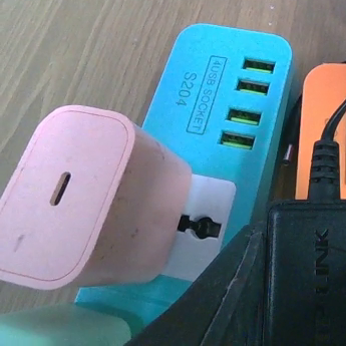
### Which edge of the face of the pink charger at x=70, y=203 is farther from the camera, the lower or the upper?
upper

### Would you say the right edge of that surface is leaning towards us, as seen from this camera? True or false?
true

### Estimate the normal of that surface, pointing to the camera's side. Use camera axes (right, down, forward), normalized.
(-0.33, -0.23, -0.91)

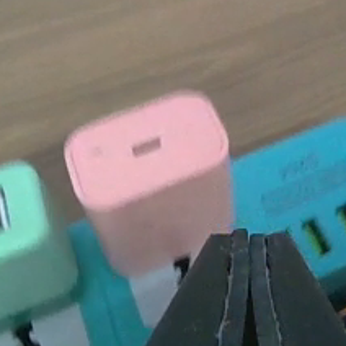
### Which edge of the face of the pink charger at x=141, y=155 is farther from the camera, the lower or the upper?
upper

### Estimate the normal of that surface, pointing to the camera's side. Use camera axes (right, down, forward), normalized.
(-0.12, -0.51, -0.85)

